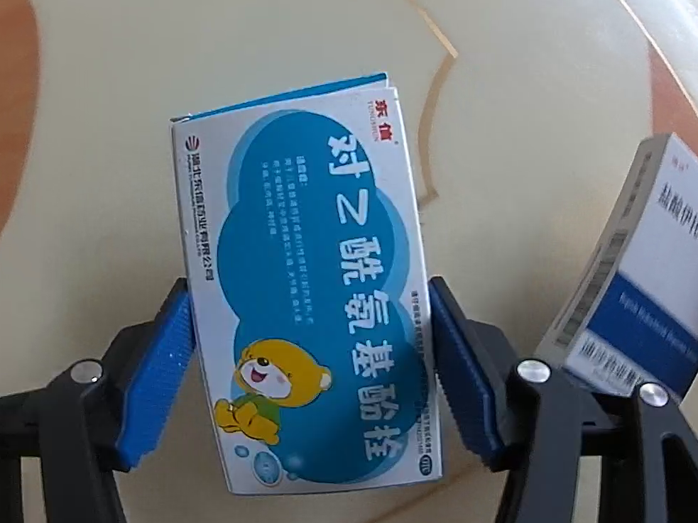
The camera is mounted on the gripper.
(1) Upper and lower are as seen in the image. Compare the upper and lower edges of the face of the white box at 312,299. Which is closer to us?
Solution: upper
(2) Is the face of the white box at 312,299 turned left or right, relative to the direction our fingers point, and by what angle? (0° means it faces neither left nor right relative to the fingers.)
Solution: 6 deg left
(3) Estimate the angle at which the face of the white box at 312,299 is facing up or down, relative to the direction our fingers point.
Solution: 19 deg up
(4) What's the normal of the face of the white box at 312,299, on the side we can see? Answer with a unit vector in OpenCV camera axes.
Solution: [0.00, 0.11, -0.99]
